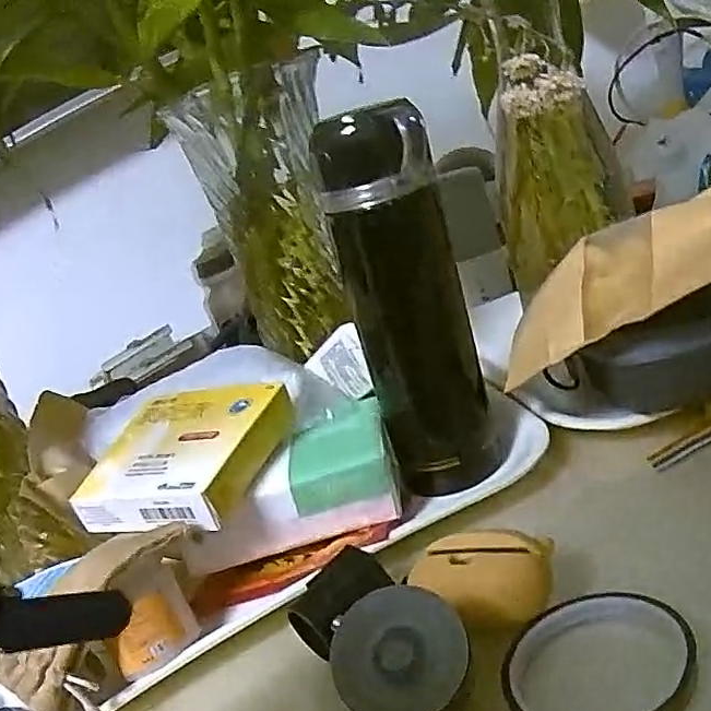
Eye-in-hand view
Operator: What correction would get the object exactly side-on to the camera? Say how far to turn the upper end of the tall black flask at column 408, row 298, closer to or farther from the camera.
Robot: turn it farther from the camera by 17°
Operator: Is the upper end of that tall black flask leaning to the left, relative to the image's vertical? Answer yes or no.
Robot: yes
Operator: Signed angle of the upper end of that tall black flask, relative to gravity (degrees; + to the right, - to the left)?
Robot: 2
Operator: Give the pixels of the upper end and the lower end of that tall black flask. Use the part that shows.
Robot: column 364, row 107 and column 459, row 491
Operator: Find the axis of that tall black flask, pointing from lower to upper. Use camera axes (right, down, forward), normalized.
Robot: [-0.30, -0.90, -0.32]
